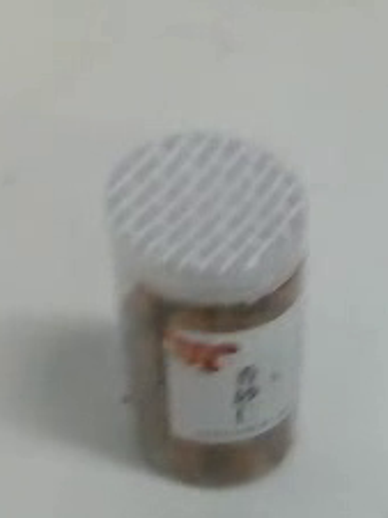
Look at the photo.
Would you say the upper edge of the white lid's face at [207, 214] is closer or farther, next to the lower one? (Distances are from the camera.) farther
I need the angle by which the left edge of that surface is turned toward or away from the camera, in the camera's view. 1 degree away from the camera
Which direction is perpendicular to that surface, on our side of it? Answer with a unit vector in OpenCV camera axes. [-0.02, -0.70, -0.72]
